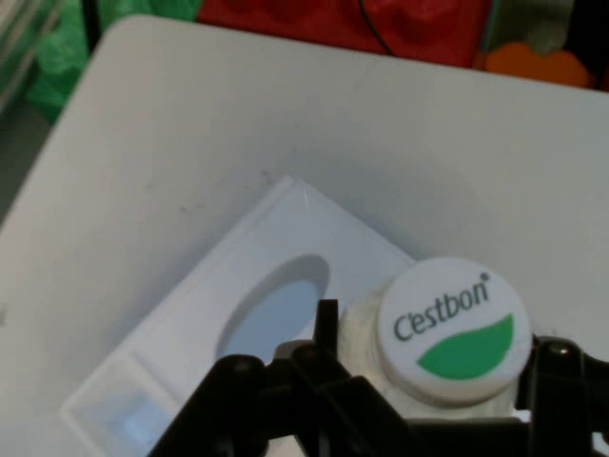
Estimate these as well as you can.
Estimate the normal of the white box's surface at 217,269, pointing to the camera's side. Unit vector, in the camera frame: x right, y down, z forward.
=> x=-0.14, y=-0.43, z=-0.89
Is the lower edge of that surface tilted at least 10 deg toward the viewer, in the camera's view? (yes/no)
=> yes
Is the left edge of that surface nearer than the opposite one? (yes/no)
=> no
